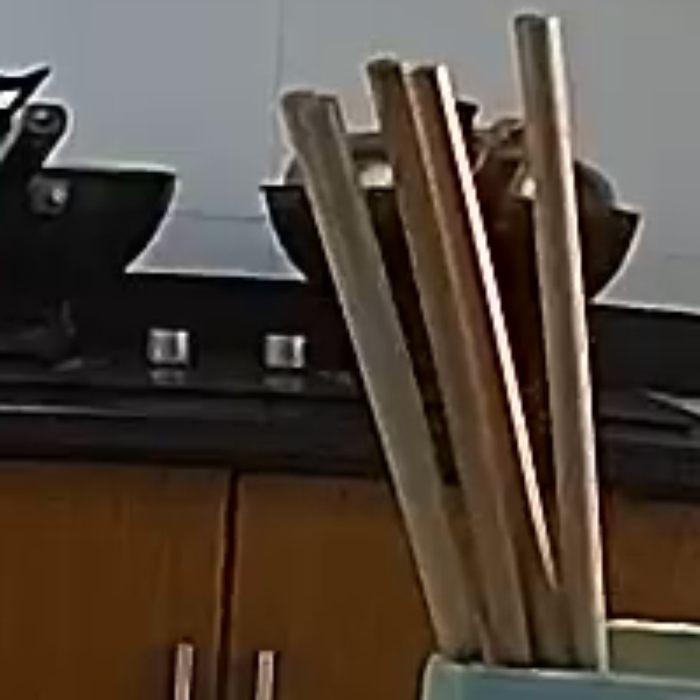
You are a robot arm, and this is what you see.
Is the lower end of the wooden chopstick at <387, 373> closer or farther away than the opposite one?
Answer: farther away
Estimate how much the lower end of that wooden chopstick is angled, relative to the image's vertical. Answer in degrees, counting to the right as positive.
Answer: 16
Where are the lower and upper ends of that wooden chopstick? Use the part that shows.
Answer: <469, 661> and <299, 88>
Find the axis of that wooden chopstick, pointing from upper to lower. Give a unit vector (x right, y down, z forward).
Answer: [0.26, 0.90, 0.34]
